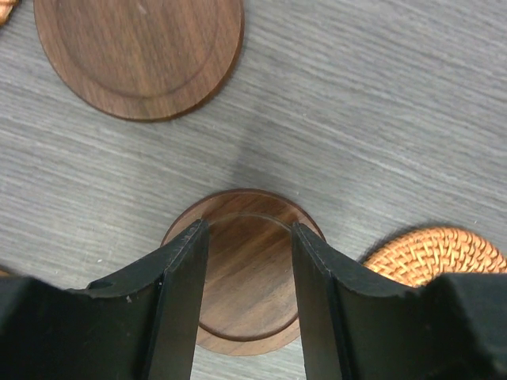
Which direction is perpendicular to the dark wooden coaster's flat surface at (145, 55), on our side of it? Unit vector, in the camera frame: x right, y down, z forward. x=0.05, y=0.15, z=-0.99
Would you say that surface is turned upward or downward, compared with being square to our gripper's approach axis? Up
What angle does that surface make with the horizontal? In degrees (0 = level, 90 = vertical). 1 degree
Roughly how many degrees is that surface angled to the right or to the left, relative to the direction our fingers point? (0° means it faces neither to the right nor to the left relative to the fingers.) 3 degrees right
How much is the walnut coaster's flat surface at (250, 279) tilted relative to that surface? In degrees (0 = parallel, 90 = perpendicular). 1 degree
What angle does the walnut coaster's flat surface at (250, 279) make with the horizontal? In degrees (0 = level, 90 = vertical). 1 degree
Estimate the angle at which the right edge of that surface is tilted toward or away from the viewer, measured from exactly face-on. 2 degrees away
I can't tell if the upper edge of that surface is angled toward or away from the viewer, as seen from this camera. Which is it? Toward
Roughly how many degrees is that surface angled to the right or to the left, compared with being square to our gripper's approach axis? 3 degrees right
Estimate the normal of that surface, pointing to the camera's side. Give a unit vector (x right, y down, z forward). x=0.04, y=0.16, z=-0.99
